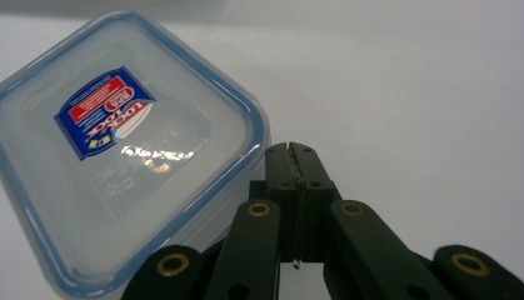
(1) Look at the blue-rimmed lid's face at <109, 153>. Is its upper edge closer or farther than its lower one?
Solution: Farther.
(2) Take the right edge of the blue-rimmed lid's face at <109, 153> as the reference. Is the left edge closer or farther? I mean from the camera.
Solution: Farther.
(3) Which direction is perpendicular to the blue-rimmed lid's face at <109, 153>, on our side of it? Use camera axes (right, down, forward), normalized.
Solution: x=-0.17, y=-0.39, z=-0.90
